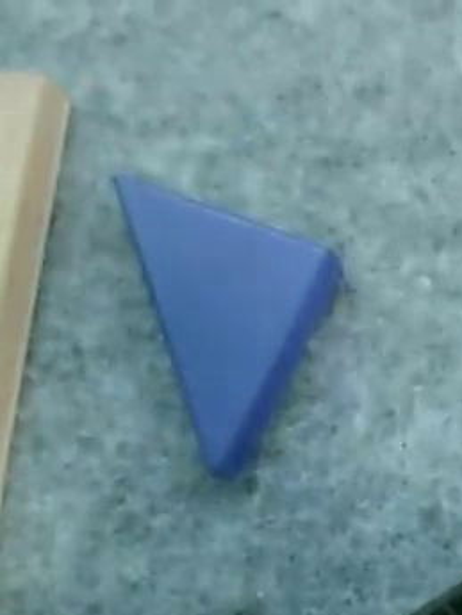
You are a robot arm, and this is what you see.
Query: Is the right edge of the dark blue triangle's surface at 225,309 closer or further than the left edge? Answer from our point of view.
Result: closer
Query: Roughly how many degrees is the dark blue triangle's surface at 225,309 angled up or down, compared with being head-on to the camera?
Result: up by 24 degrees
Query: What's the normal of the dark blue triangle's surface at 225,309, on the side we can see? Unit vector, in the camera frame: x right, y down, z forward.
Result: x=-0.42, y=-0.36, z=-0.83
